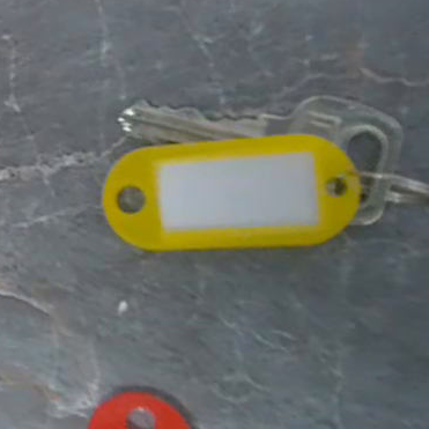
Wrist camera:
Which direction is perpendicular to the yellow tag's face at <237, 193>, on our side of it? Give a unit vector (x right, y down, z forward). [0.03, -0.10, -1.00]
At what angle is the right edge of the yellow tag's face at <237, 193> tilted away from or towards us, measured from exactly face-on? Away from us by 3°.
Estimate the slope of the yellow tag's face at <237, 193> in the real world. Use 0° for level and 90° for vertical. 2°.
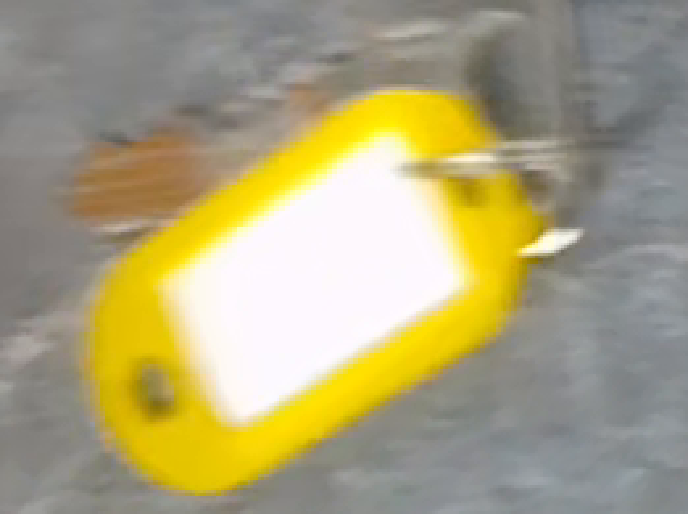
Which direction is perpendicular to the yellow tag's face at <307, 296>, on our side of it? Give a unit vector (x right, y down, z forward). [-0.61, 0.14, -0.78]
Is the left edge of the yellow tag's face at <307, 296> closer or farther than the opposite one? Farther.
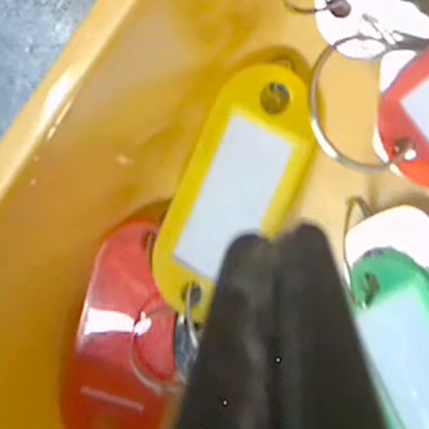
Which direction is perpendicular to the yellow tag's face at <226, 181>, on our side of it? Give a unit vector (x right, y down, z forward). [-0.10, 0.30, -0.95]
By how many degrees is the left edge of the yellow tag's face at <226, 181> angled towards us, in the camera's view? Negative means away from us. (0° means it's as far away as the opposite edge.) -5
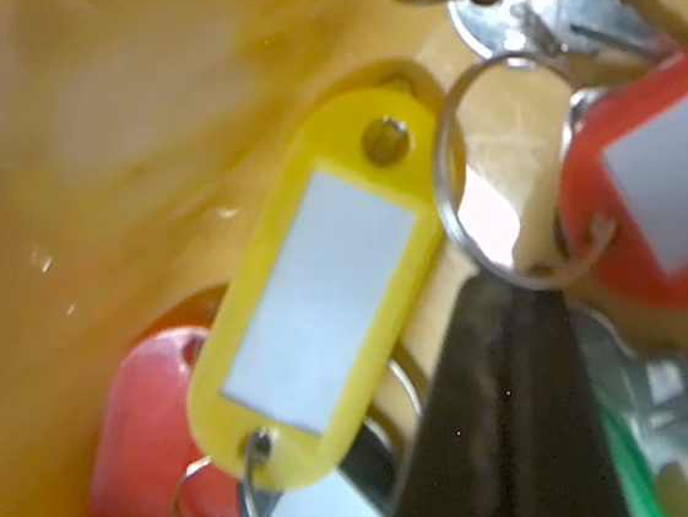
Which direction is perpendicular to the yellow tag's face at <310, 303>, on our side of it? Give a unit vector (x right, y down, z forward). [-0.18, 0.44, -0.88]
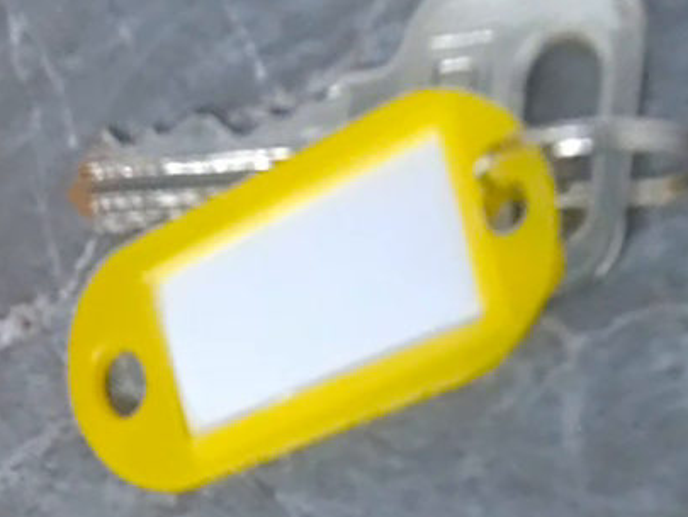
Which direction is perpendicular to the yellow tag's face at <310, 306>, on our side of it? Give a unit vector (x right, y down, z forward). [-0.39, -0.11, -0.91]
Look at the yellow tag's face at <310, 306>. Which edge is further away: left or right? The left edge.
